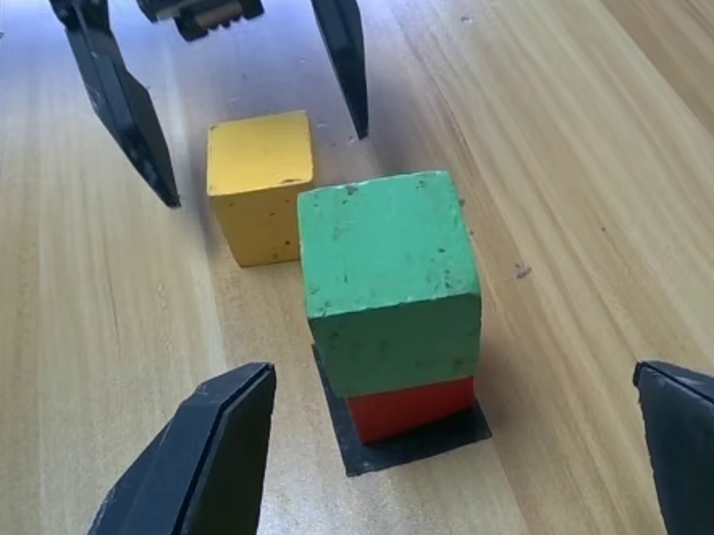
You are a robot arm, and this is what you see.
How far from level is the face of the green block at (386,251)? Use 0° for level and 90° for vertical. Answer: 2°
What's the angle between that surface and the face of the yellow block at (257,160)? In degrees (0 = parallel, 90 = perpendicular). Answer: 1°
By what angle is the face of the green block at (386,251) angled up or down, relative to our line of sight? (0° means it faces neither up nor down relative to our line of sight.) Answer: up by 40°
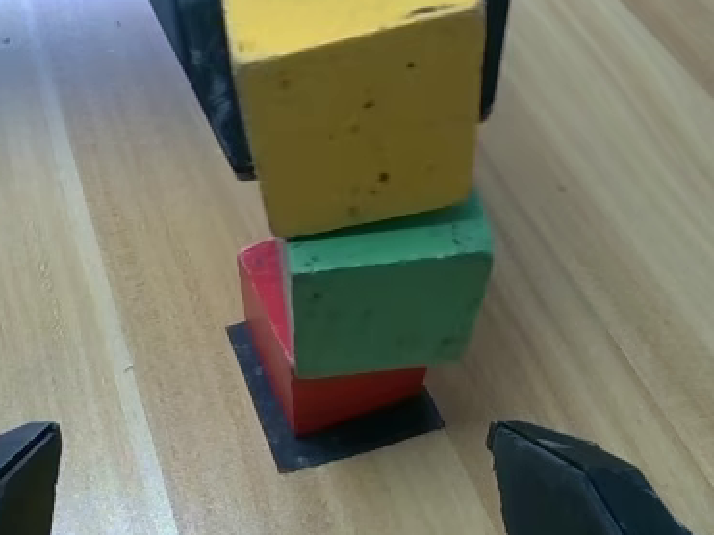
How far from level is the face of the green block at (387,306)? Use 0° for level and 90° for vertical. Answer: 86°
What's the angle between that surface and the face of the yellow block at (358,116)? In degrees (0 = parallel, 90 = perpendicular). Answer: 5°
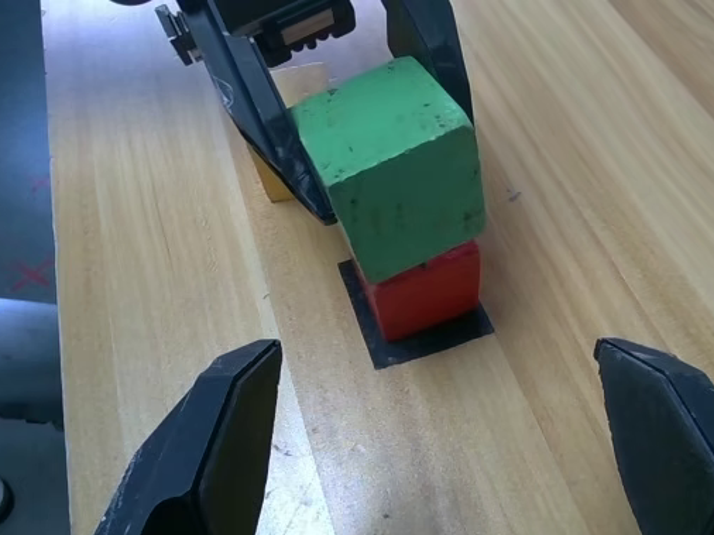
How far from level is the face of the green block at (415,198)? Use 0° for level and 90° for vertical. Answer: 78°
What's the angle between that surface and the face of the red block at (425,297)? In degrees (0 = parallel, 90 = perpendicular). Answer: 12°
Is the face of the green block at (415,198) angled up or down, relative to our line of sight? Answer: down
